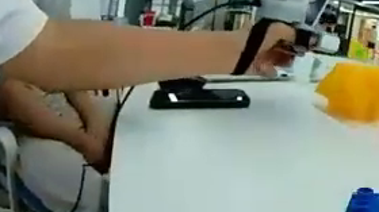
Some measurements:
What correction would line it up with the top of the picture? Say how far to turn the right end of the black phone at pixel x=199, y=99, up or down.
Turn it down by 2 degrees

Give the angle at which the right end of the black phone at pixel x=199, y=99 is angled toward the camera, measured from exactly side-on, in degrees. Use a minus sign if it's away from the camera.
-6

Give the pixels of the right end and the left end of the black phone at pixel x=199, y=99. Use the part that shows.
x=249, y=97 and x=149, y=100

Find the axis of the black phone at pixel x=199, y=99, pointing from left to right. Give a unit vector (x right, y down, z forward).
[1.00, -0.03, 0.07]

